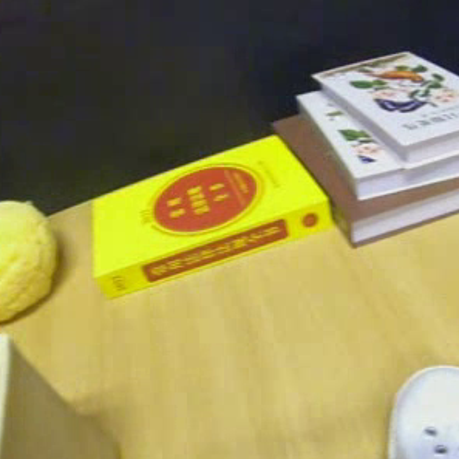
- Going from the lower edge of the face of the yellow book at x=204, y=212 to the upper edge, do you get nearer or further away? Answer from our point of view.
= further away
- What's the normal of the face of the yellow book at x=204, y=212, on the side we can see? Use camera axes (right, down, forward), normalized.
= (-0.27, -0.76, -0.59)
